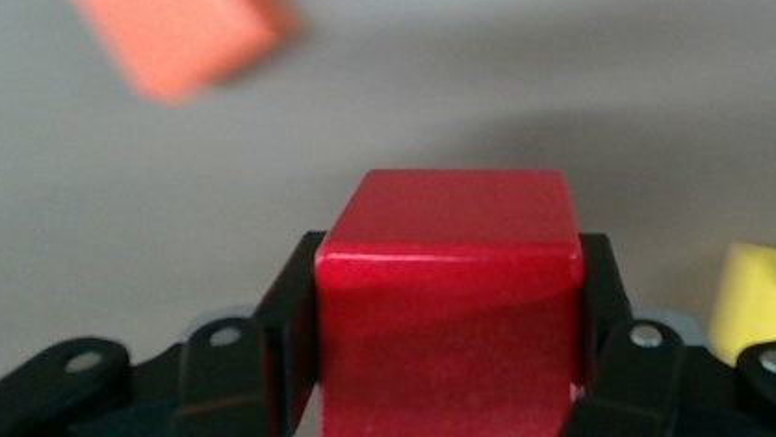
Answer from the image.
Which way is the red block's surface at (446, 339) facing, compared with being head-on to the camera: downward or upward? downward
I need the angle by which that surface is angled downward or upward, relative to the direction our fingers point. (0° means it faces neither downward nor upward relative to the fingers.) downward by 4 degrees
